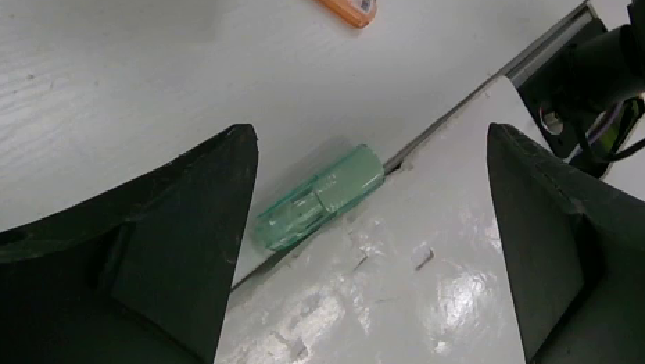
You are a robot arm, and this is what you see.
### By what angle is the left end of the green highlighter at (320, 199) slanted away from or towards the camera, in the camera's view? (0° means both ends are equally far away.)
29 deg towards

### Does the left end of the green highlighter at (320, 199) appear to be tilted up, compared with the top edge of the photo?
No

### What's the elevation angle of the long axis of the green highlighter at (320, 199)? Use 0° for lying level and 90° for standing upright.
4 deg

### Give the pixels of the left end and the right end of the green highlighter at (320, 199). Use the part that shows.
(258, 242) and (379, 159)

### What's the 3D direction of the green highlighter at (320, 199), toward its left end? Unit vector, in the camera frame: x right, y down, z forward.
(-0.73, 0.47, -0.50)

